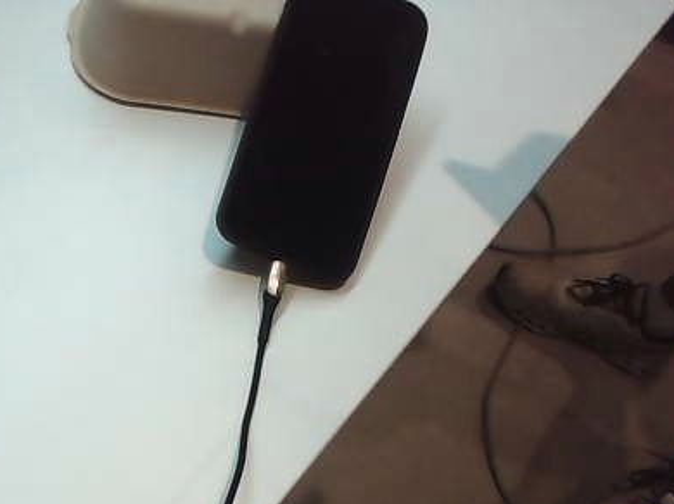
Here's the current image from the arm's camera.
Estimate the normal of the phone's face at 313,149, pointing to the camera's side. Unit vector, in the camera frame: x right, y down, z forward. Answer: [0.48, -0.22, -0.85]
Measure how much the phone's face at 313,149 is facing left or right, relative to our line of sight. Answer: right by 28°
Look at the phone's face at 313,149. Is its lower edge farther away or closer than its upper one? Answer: closer
